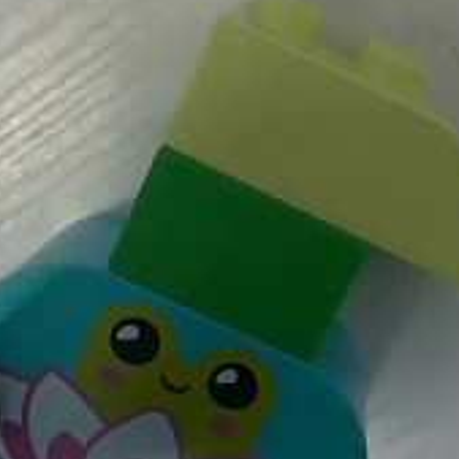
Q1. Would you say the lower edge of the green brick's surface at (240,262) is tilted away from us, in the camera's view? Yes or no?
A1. Yes.

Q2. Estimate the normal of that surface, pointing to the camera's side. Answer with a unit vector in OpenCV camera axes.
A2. x=-0.10, y=0.18, z=-0.98

